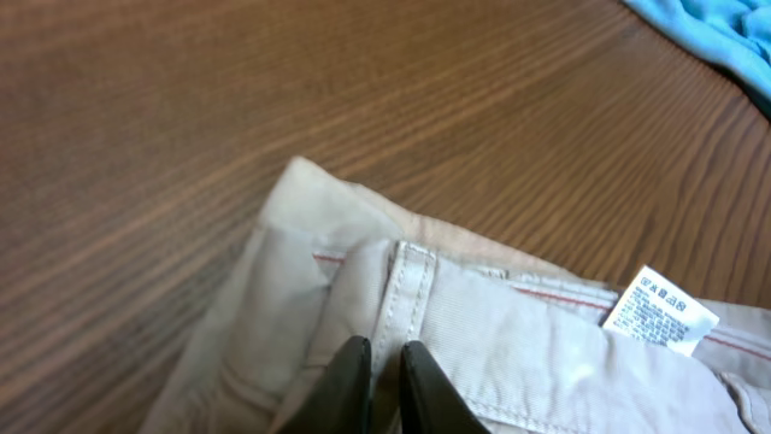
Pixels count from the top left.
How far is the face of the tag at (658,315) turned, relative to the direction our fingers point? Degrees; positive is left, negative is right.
3

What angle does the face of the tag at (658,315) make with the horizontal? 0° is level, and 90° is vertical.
42°

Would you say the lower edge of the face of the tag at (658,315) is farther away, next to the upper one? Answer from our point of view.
Yes

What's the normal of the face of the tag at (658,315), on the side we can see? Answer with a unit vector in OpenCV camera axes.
x=-0.06, y=0.20, z=-0.98

